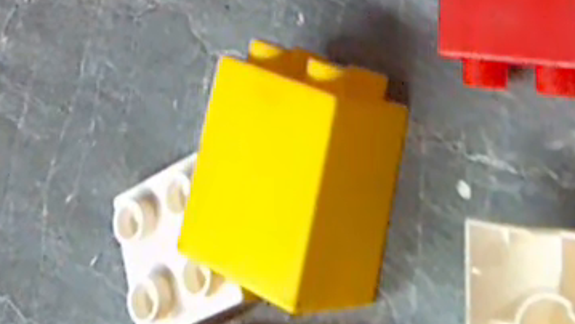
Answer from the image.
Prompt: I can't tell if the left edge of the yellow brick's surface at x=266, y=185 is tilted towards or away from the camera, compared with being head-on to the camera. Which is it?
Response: Away from the camera.

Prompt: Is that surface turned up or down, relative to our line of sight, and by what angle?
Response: Up by 1°.

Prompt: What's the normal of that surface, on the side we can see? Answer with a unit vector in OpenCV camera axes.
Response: (-0.55, -0.03, -0.84)

